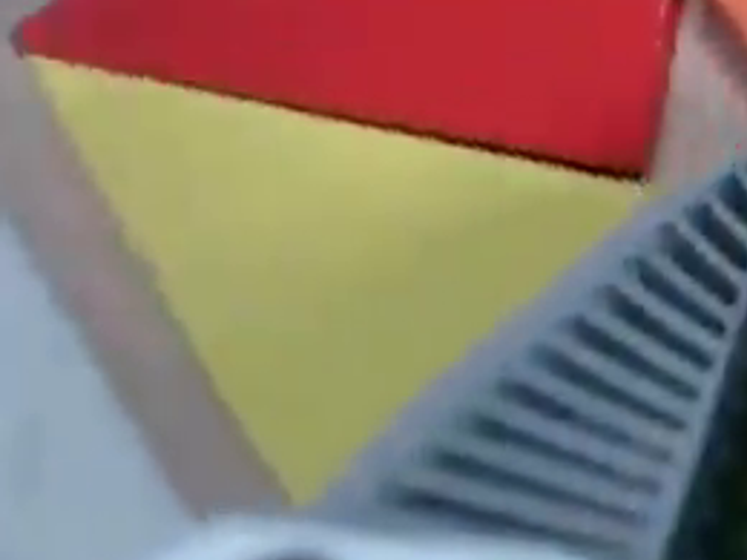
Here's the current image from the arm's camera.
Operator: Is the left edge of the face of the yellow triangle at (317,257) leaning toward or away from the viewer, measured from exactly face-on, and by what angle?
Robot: Away from the viewer by 27°
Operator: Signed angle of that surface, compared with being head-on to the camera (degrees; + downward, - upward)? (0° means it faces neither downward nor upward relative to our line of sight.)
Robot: 12
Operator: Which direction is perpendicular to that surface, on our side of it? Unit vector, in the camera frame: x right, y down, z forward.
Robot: (-0.41, 0.21, -0.89)
